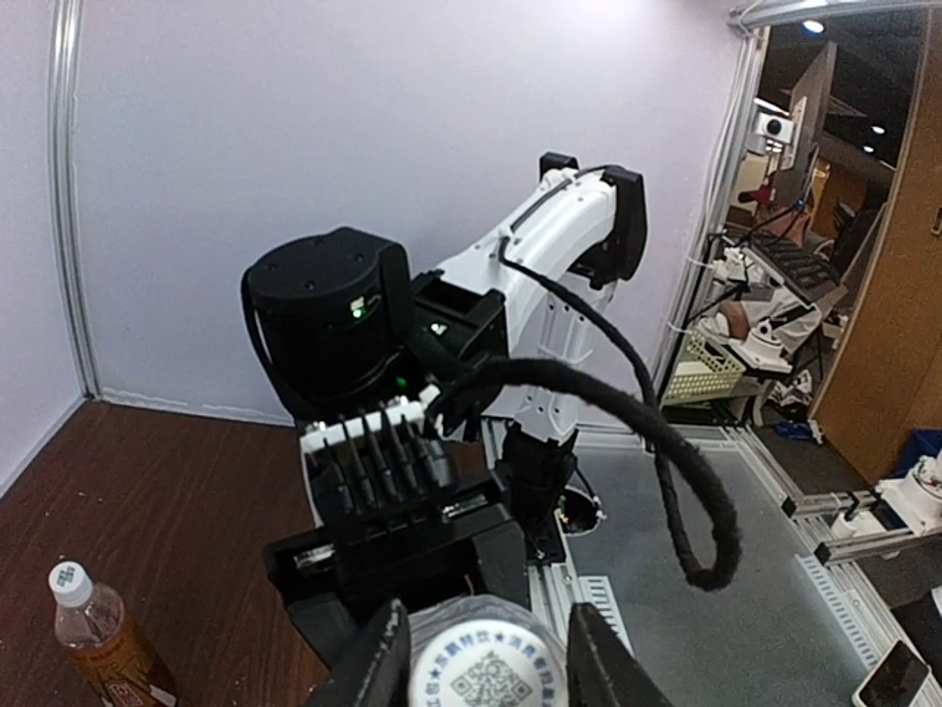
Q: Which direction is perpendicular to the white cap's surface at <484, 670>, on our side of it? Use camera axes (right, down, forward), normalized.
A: x=0.08, y=-0.53, z=-0.85
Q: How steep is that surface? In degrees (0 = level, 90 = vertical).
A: 32°
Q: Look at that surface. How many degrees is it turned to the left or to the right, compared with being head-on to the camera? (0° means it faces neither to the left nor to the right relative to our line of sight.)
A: To the right by 6°
